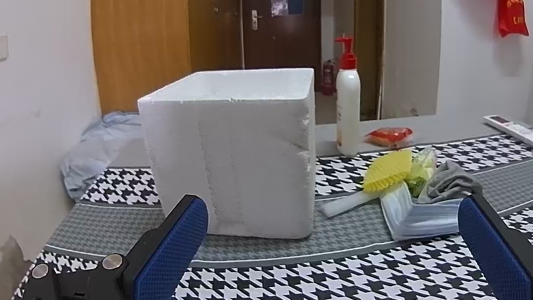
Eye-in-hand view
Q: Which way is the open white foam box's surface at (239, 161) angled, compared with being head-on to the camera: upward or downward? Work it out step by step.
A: Normal (right, down, forward): (-0.16, 0.41, -0.90)
Result: Down.
